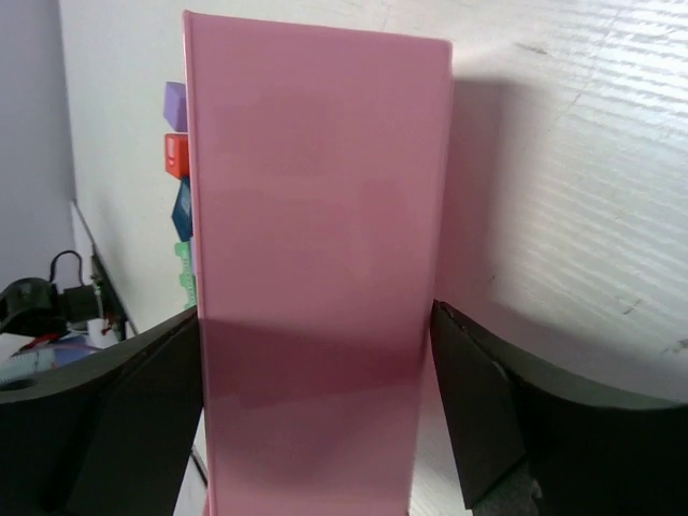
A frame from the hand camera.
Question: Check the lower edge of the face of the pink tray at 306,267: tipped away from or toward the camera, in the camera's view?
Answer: Away from the camera.

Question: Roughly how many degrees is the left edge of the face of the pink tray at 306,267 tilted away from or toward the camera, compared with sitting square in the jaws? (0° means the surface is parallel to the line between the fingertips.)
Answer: Toward the camera by 6 deg.

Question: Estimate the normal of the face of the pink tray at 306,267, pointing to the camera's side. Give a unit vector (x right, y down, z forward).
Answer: x=0.11, y=0.24, z=-0.97

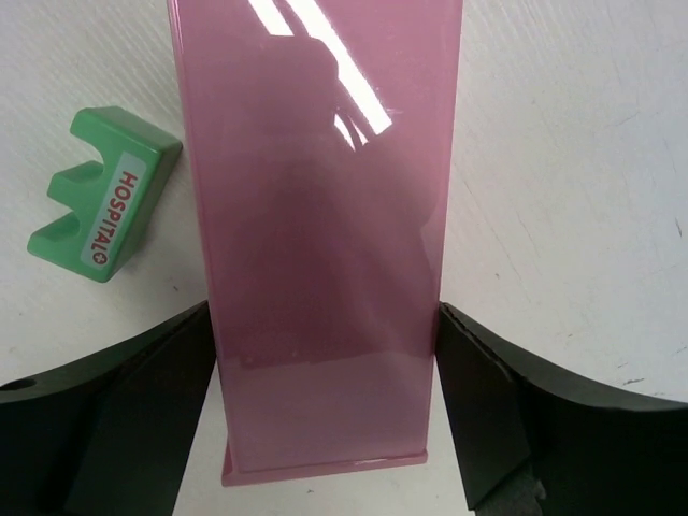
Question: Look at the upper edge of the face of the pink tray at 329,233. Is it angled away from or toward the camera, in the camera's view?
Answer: Toward the camera.

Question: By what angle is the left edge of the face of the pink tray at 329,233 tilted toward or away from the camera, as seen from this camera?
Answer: Toward the camera by 7 deg.

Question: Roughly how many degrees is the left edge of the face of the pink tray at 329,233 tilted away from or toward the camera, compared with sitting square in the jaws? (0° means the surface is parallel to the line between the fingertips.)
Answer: Toward the camera by 8 deg.

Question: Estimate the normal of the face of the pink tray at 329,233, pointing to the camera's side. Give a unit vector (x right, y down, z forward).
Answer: x=0.14, y=0.35, z=-0.93

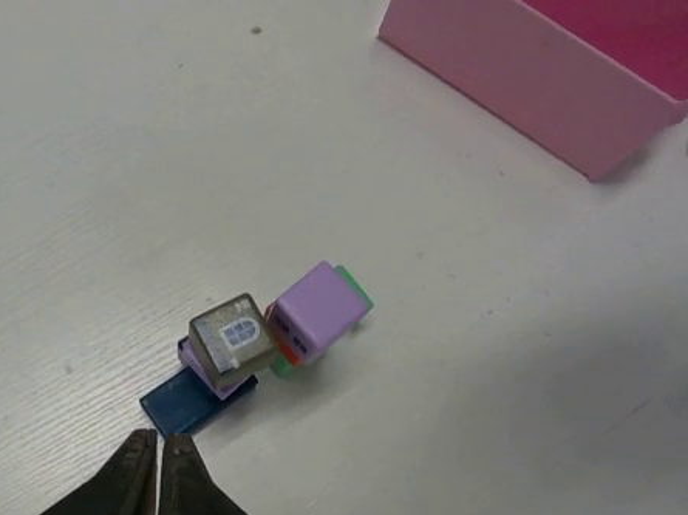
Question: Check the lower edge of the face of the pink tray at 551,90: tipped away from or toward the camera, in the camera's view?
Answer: Away from the camera.

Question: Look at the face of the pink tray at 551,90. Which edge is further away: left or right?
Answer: The left edge.

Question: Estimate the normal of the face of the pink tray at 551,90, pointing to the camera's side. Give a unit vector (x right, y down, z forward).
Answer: x=-0.55, y=0.71, z=-0.44

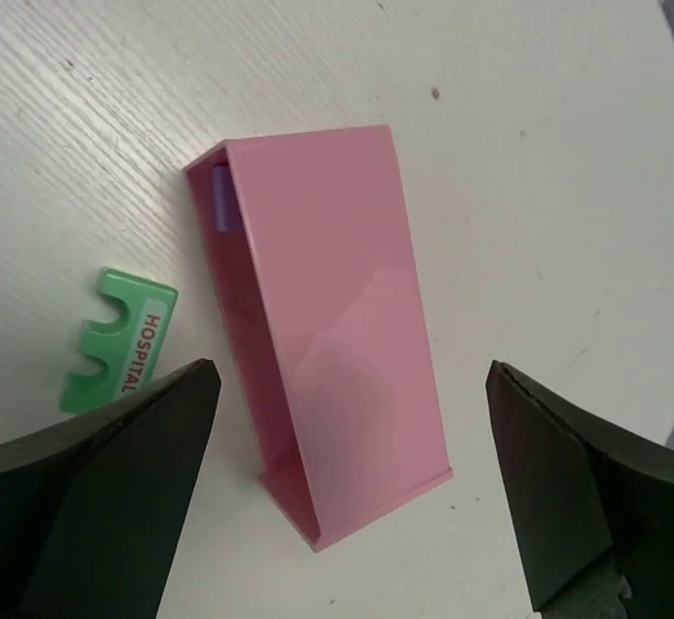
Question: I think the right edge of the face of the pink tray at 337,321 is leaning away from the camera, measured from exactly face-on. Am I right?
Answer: Yes.

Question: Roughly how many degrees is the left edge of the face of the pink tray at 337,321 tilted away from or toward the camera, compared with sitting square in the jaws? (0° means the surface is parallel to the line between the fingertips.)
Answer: Toward the camera by 31 deg.

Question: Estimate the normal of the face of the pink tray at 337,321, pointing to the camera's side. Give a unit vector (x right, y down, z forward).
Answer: x=0.46, y=0.10, z=-0.88

